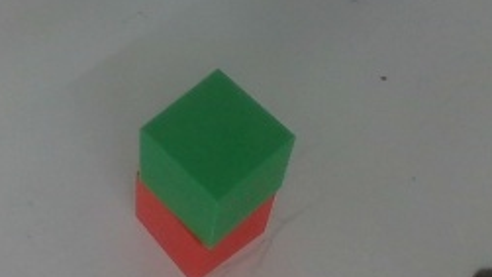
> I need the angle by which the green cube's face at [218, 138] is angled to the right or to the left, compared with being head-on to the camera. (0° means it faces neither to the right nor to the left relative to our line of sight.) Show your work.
Normal (right, down, forward): (0.05, -0.40, -0.92)
Result: 1 degree right
